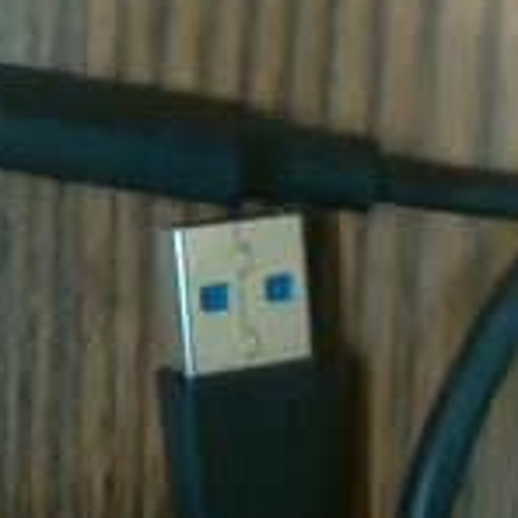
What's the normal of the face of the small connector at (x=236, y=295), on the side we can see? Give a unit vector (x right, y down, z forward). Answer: (0.22, 0.07, -0.97)
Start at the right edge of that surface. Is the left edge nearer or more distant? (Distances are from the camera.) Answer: Nearer.
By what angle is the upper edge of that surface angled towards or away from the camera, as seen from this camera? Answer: Towards the camera by 6°.
